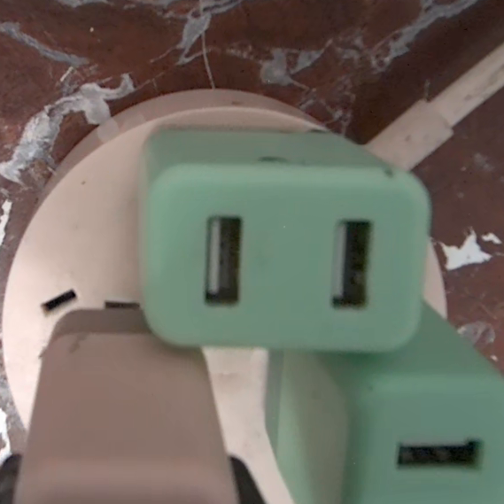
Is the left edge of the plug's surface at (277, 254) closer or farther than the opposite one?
Closer.

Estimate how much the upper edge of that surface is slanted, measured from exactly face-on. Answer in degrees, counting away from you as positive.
-20

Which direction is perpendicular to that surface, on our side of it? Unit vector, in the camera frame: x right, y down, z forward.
[0.18, 0.33, -0.93]

